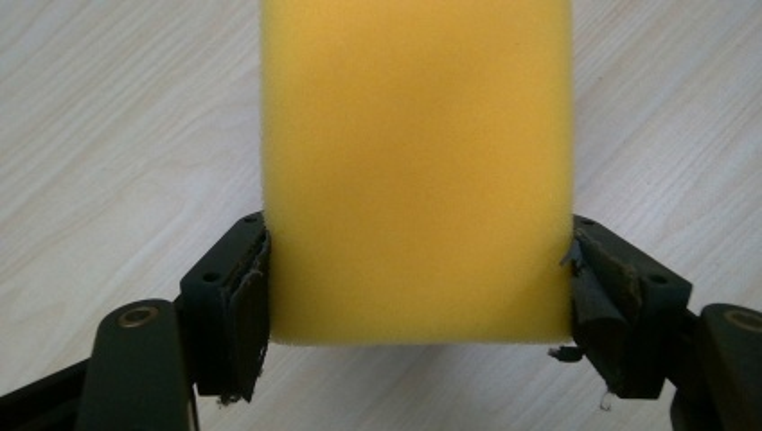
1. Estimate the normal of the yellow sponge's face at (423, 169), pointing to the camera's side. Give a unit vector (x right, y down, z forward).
[-0.03, 0.02, -1.00]
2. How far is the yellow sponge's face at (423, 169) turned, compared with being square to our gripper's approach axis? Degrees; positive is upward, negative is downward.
16
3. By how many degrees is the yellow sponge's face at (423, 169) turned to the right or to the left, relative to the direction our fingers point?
2° to the left
